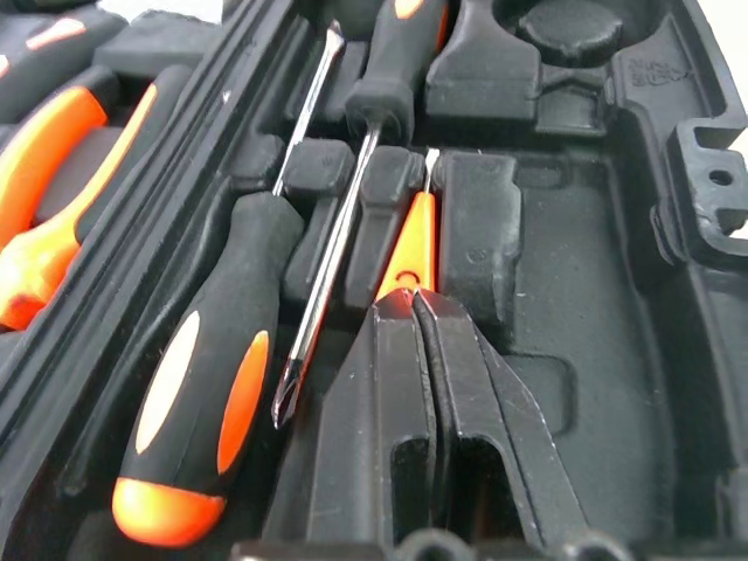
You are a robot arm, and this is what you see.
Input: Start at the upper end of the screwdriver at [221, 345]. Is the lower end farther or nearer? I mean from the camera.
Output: nearer
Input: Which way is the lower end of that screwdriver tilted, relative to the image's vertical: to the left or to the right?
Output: to the left
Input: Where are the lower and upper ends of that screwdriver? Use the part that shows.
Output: [150, 544] and [282, 177]
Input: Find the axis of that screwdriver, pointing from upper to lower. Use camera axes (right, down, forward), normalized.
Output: [-0.16, 0.84, -0.53]
